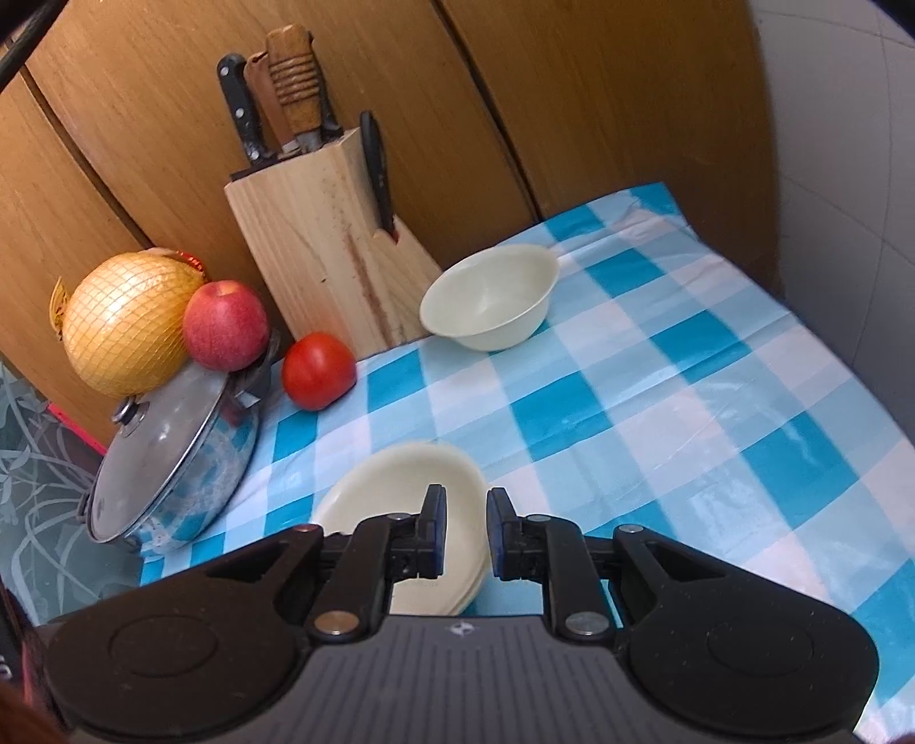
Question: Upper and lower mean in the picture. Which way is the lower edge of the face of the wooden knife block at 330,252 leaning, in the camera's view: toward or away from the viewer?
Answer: Away from the viewer.

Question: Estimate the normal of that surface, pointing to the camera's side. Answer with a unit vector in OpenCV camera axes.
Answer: (-0.01, 0.68, -0.73)

